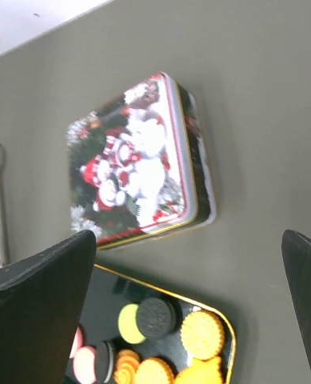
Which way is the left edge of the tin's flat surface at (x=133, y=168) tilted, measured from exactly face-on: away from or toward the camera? away
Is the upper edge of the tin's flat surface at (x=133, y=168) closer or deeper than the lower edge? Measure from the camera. deeper
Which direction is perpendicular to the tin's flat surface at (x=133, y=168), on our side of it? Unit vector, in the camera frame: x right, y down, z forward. [-0.61, -0.17, -0.77]
